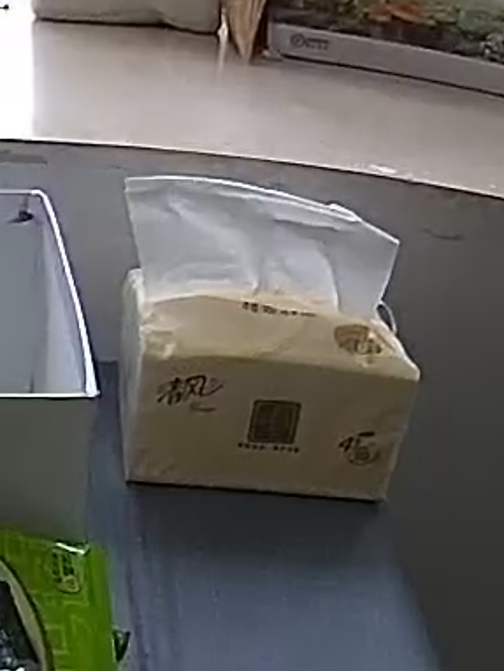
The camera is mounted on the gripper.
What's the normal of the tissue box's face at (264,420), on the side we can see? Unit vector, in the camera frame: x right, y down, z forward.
(0.16, 0.43, -0.89)
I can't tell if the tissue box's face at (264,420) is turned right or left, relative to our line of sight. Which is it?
Right
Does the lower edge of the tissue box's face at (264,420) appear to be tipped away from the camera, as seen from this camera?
Yes
